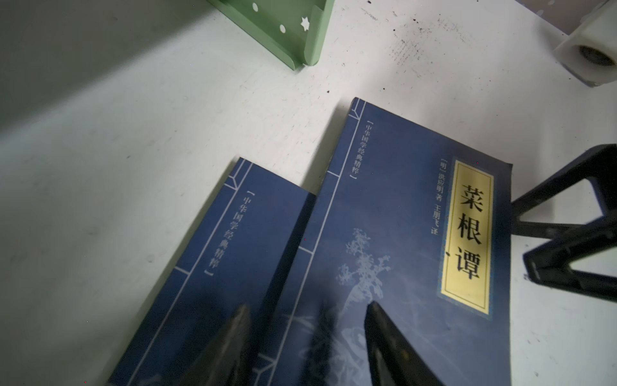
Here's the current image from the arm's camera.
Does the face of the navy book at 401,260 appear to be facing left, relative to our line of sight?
nope
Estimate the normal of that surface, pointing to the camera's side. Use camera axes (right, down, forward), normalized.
[0.18, -0.35, -0.92]
